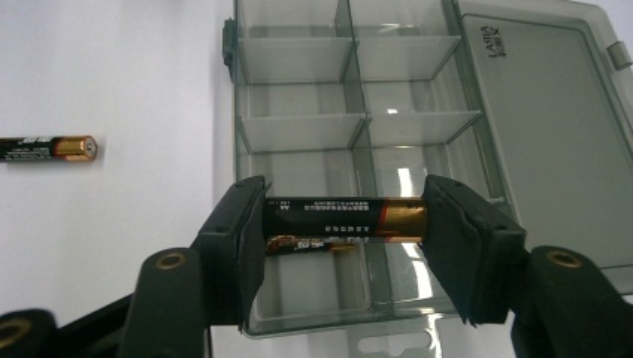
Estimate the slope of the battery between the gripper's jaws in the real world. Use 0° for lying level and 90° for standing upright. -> 3°
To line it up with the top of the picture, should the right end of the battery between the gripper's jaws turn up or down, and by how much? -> turn it up by 3°
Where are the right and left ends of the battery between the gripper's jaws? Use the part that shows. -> (426, 224) and (263, 215)
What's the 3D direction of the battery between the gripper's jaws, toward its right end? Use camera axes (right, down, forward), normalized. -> x=1.00, y=0.06, z=0.01
